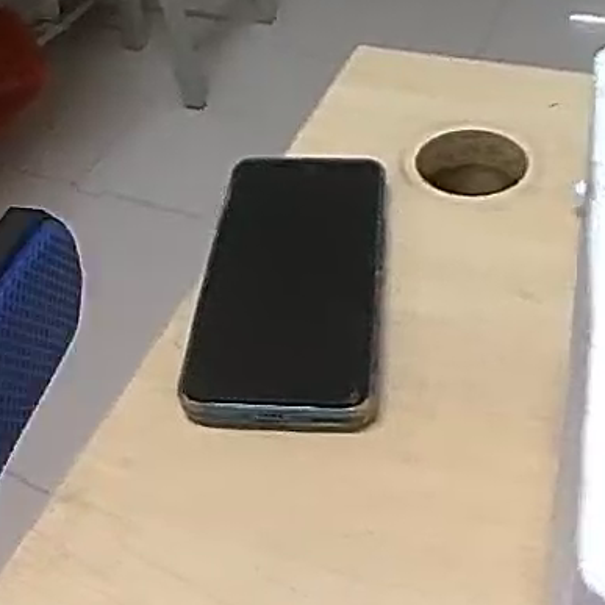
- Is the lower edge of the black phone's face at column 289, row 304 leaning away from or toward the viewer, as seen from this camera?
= Toward the viewer
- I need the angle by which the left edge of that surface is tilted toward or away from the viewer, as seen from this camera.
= 7 deg away from the viewer
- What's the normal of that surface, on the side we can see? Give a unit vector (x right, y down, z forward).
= [-0.08, -0.70, -0.71]
